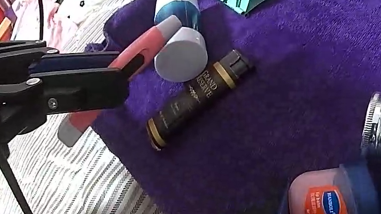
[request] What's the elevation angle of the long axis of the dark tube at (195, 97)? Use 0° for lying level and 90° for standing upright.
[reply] 1 degree
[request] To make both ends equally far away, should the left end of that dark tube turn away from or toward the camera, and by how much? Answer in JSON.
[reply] {"turn": "toward", "degrees": 6}
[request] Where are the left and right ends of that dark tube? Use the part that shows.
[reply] (147, 140) and (246, 56)
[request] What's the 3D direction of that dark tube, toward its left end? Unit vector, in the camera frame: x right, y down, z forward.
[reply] x=-0.77, y=0.63, z=0.13
